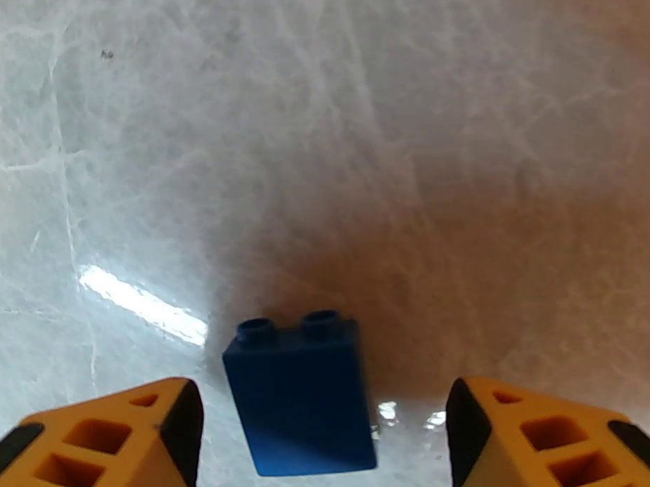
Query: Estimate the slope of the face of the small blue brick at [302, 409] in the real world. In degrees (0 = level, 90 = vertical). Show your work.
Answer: Normal (right, down, forward): [-0.08, 0.18, -0.98]
Up: [-0.08, 0.18, -0.98]
Result: 0 degrees
